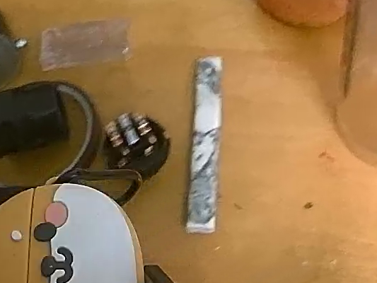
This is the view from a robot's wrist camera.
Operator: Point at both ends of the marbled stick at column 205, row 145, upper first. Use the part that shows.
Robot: column 208, row 56 and column 199, row 233
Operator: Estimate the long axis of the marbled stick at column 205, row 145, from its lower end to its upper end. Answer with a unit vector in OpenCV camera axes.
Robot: [0.06, -0.86, 0.50]
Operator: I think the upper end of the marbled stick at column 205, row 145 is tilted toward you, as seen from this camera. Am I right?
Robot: No
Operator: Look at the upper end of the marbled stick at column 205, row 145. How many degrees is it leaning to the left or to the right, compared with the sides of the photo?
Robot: Right by 3°
